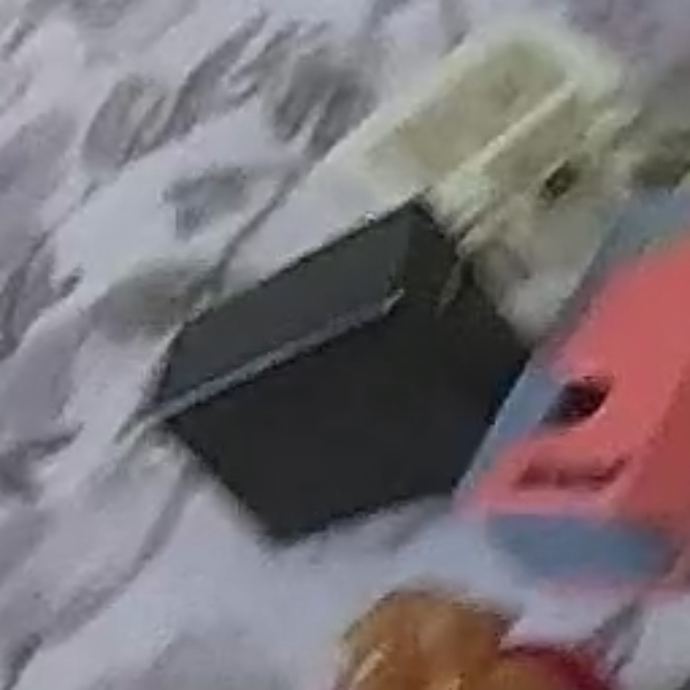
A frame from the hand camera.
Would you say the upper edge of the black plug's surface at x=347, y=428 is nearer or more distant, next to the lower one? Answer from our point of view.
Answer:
nearer
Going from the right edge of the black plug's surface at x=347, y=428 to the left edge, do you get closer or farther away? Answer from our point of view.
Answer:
farther away
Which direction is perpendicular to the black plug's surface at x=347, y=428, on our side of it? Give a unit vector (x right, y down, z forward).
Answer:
(-0.18, 0.66, -0.73)
